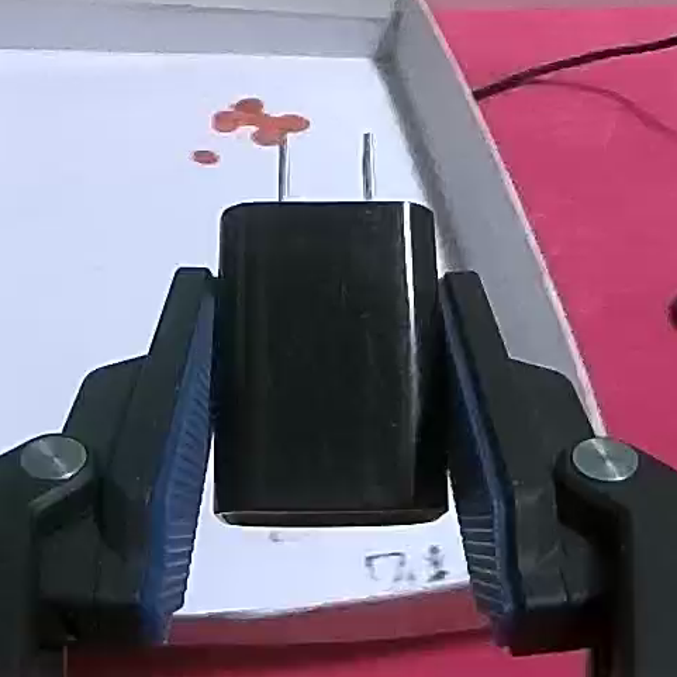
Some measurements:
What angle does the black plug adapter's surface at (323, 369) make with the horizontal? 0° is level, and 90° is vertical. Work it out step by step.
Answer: Normal (right, down, forward): x=-0.04, y=-0.15, z=-0.99
Up: x=0.11, y=-0.66, z=-0.74
Result: 34 deg
